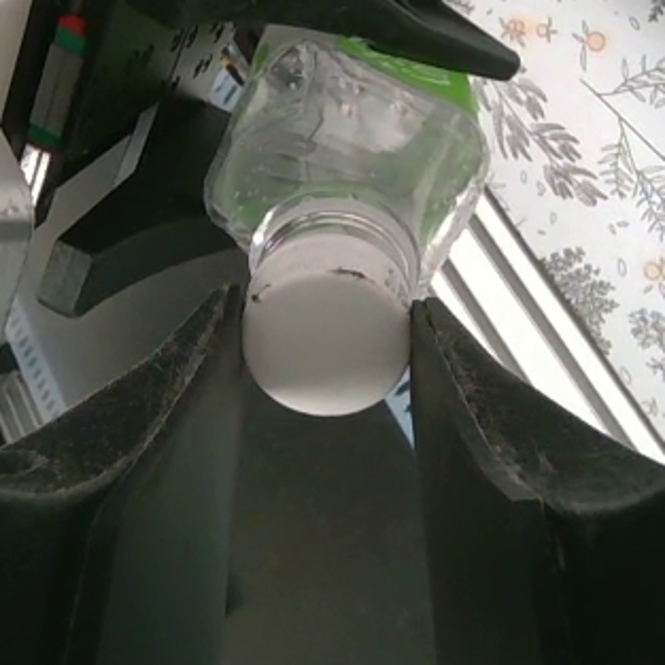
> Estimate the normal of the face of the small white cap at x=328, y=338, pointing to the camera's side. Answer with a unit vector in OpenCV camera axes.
[0.01, 0.54, -0.84]
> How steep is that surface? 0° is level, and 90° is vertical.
45 degrees
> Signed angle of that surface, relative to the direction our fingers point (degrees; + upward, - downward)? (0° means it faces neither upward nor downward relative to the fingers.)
26
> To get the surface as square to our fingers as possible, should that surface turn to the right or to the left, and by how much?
turn it left by 1 degree
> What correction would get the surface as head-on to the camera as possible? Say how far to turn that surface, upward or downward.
turn it up by 33 degrees
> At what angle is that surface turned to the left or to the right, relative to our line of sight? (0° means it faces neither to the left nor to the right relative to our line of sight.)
0 degrees
